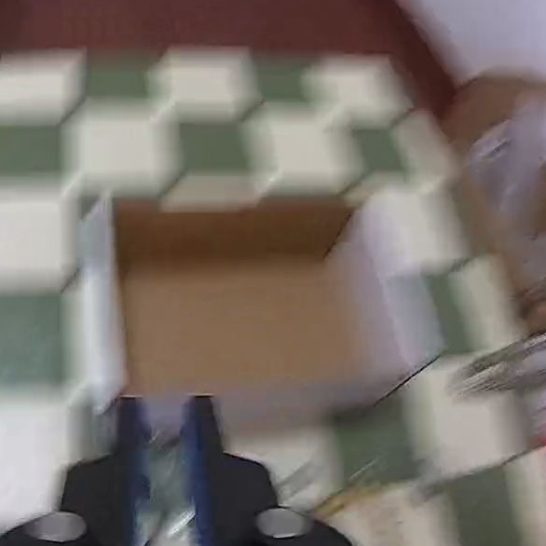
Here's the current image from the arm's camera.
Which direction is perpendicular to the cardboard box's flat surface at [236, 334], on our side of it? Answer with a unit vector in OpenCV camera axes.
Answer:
(0.26, -0.48, -0.84)
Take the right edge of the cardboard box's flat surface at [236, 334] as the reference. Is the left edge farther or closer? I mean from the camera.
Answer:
closer
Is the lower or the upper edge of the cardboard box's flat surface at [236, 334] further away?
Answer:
upper
